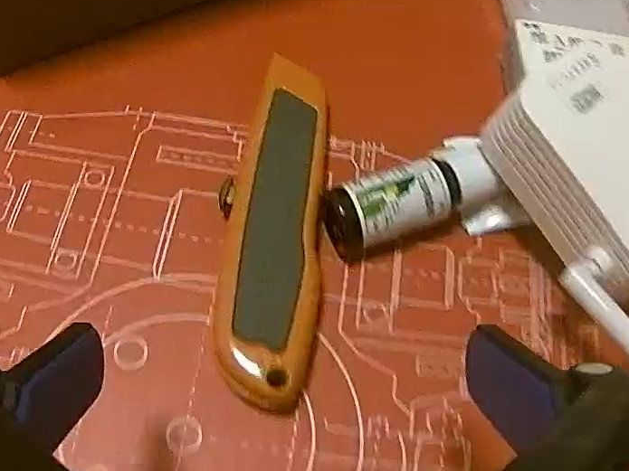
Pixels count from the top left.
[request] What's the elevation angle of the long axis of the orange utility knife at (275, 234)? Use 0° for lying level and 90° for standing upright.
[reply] 1°
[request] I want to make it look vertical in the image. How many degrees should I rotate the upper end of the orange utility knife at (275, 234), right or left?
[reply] Turn it 7° left
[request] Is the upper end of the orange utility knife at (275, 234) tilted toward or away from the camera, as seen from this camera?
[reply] Away from the camera
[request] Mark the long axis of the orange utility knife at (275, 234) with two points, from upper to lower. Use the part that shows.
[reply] (298, 56) and (253, 411)
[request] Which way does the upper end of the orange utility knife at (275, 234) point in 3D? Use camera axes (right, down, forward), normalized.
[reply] x=0.08, y=-0.86, z=0.50
